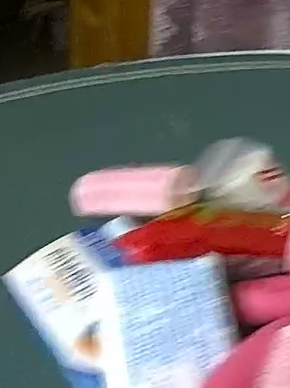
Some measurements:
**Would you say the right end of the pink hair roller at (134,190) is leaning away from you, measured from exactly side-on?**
No.

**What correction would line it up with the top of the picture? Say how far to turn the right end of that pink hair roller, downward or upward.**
Turn it down by 6 degrees.

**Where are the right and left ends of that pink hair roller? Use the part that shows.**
(199,185) and (69,198)

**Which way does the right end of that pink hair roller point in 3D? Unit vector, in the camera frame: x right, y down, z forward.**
[0.77, -0.06, -0.63]

